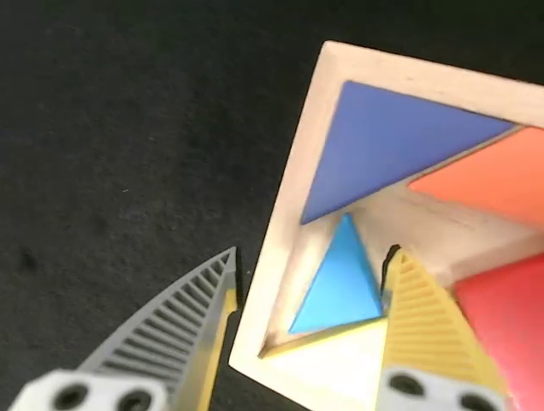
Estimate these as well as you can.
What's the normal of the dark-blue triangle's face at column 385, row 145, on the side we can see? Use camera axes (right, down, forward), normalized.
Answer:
x=-0.37, y=0.12, z=-0.92
